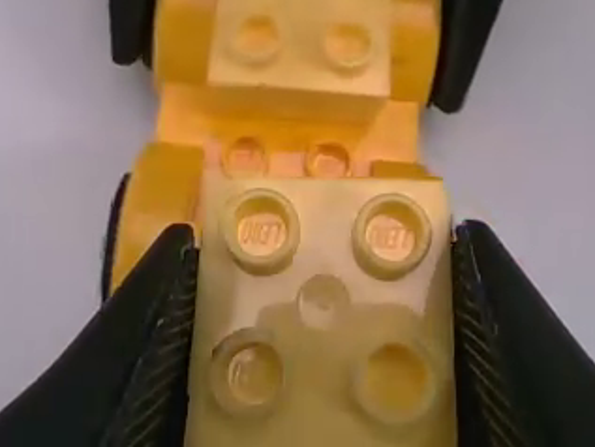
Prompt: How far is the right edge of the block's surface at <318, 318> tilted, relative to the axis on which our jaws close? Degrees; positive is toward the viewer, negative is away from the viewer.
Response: 0

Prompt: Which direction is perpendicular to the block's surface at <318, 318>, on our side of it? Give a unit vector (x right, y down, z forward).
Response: (-0.02, -0.19, -0.98)

